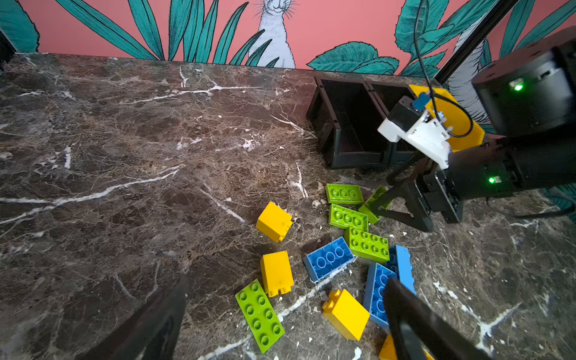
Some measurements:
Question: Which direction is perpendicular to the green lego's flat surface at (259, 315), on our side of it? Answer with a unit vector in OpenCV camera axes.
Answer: [0.22, -0.52, -0.82]

